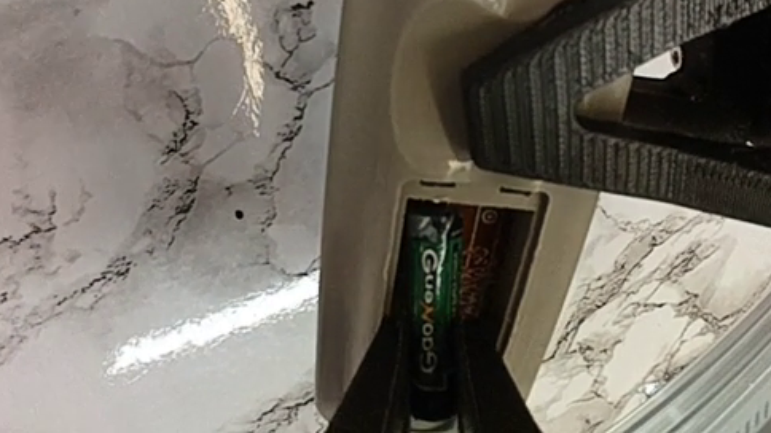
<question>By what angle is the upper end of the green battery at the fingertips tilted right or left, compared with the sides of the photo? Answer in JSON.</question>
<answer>{"direction": "right", "degrees": 1}</answer>
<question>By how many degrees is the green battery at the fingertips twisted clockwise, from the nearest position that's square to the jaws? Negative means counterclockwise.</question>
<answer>2</answer>
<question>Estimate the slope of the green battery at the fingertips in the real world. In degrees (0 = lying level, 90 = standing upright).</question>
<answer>7 degrees</answer>
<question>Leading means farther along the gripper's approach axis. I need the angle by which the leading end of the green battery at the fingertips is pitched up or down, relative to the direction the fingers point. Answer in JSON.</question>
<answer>{"direction": "up", "degrees": 57}</answer>
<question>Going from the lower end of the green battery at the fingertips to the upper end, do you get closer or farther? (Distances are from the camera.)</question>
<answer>Closer</answer>
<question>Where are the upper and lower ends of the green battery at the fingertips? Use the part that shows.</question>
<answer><435, 204> and <431, 429></answer>
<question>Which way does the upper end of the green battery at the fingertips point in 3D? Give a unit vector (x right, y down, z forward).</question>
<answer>[0.02, -0.99, -0.14]</answer>
